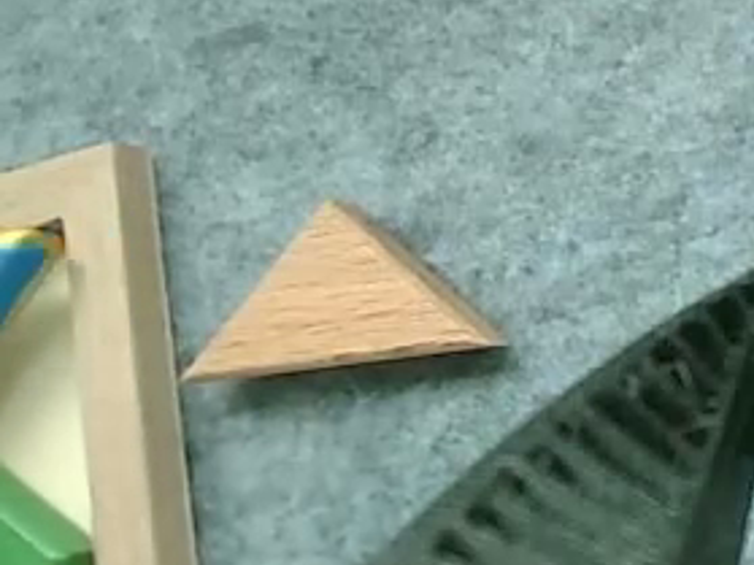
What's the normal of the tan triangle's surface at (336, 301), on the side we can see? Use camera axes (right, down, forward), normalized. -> (-0.49, -0.07, -0.87)
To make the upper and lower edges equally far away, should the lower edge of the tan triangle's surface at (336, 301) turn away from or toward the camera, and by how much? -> turn it 4° away from the camera
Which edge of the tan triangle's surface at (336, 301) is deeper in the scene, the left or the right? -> left
